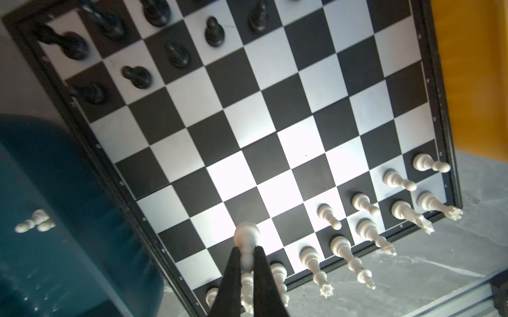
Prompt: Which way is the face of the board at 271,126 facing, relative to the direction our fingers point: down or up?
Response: up

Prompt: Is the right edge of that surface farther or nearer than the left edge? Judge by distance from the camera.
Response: farther

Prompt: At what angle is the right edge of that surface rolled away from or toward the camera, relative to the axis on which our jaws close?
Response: away by 4°

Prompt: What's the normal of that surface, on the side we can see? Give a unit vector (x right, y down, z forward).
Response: (0.11, 0.22, -0.97)

